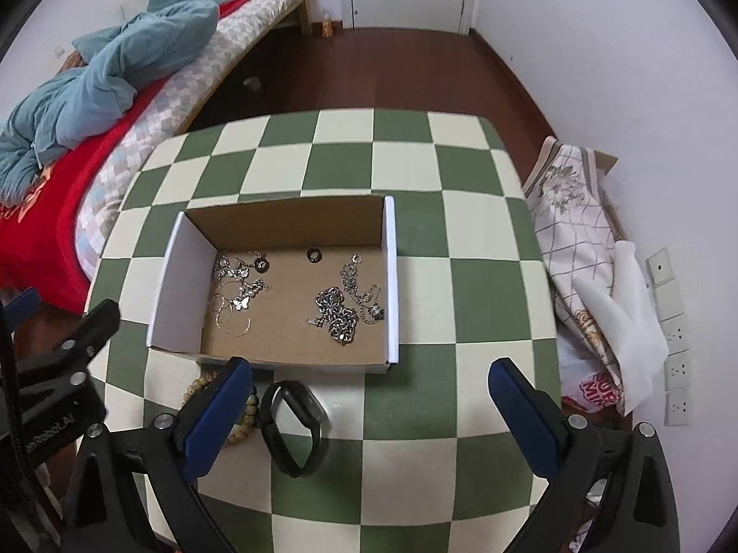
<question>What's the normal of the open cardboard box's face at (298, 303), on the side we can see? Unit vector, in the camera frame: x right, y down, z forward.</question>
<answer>(-0.01, -0.38, -0.92)</answer>
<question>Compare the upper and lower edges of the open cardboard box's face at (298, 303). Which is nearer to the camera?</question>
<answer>the lower edge</answer>
